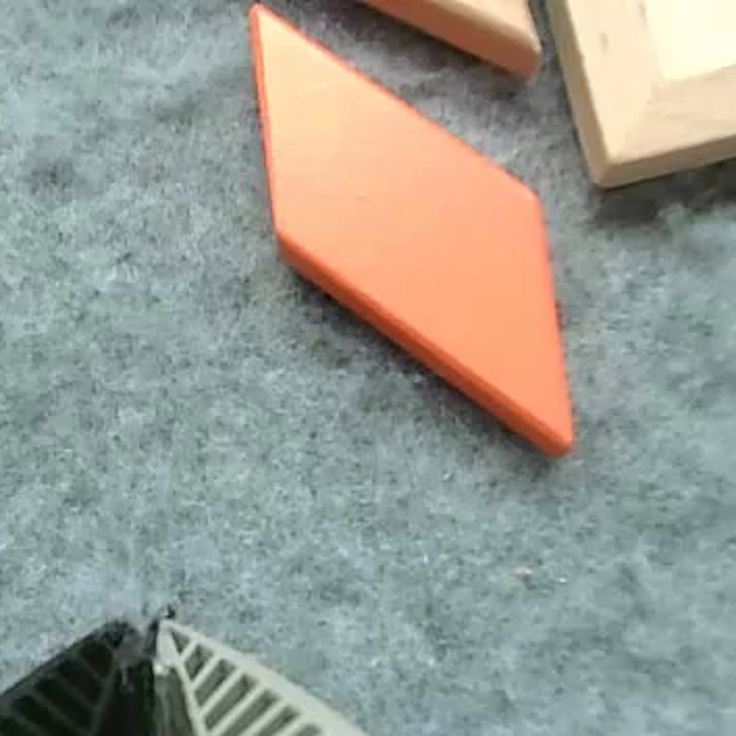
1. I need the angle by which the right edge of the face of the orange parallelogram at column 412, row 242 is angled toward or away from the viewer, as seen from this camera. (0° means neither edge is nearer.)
5° away from the viewer.
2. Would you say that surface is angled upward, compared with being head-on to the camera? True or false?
True.
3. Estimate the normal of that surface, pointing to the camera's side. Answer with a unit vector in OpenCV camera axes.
[0.05, -0.22, -0.97]
